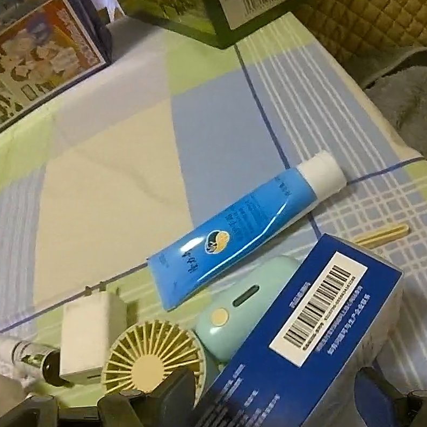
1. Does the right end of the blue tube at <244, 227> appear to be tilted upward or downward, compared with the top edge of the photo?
Up.
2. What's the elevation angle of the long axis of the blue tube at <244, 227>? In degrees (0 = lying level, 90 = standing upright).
13°.
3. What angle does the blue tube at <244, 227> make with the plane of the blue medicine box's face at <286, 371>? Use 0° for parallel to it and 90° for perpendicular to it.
13°.
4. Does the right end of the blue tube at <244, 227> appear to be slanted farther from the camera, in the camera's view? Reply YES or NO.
NO
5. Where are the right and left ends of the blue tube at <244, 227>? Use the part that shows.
<338, 166> and <152, 291>
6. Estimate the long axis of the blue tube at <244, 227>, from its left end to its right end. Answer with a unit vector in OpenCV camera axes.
[0.79, -0.56, -0.25]
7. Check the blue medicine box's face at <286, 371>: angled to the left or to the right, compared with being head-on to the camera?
Left.
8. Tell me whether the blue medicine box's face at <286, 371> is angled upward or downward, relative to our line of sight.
Up.
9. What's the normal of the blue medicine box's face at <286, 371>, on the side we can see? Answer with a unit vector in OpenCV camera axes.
[-0.35, -0.56, -0.75]
